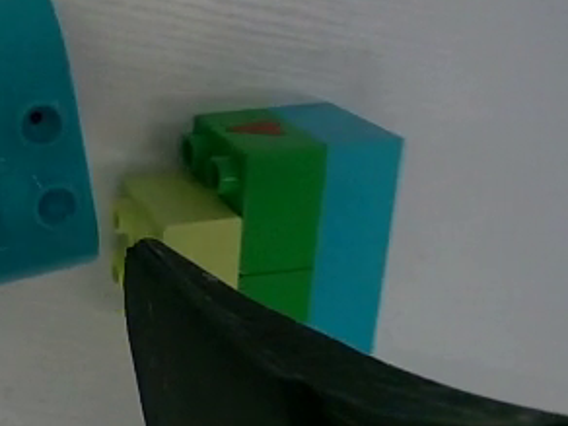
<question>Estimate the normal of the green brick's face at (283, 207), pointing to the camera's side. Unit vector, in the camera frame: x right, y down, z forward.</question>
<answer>[0.45, 0.38, -0.81]</answer>
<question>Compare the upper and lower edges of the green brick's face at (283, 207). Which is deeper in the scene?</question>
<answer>Lower</answer>
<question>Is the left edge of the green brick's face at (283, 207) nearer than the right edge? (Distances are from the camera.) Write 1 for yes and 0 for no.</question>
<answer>1</answer>
